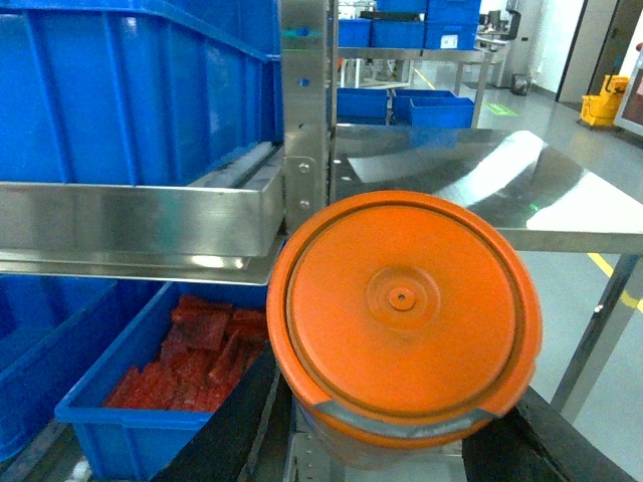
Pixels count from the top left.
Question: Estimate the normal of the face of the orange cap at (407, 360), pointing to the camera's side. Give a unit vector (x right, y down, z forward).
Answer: x=-0.03, y=-0.24, z=-0.97

